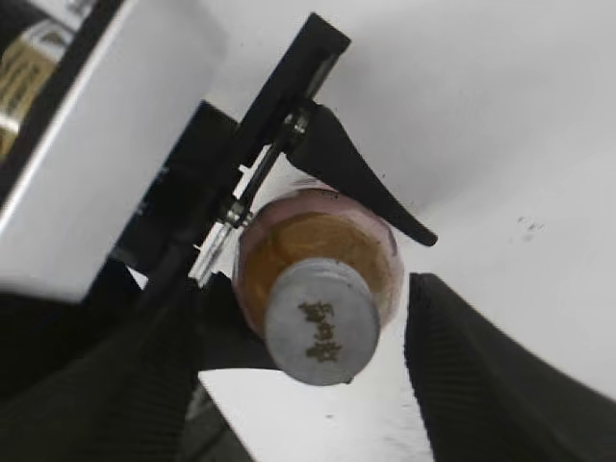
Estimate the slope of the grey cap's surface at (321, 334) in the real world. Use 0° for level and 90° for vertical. 4 degrees.
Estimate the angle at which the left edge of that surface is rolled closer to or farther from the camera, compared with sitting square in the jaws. Farther by 2 degrees.
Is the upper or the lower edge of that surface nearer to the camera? Upper.
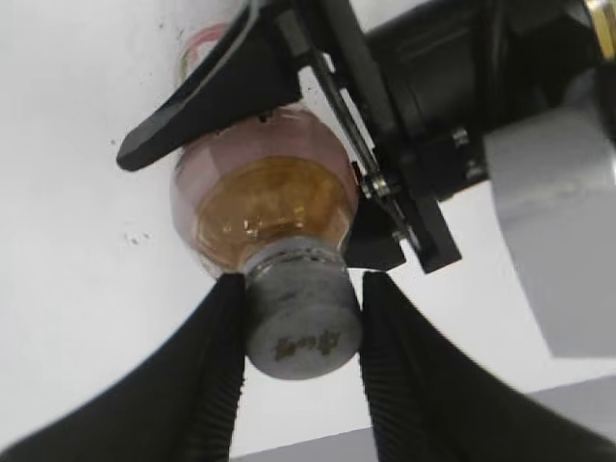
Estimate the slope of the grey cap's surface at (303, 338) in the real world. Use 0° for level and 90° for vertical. 9 degrees.
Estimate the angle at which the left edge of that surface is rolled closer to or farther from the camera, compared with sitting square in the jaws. Closer by 3 degrees.
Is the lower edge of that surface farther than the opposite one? Yes.
